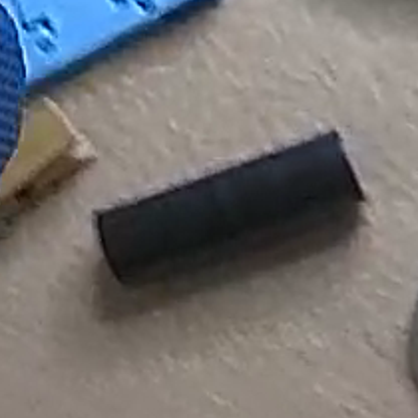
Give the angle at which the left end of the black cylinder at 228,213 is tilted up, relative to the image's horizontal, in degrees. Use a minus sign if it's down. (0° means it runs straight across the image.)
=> -19
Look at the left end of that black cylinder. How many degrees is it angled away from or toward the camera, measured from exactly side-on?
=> Away from the camera by 7°.
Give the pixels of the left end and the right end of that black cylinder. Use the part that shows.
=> 103,254 and 352,168
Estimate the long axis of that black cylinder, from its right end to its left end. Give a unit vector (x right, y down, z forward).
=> [-0.93, 0.35, 0.13]
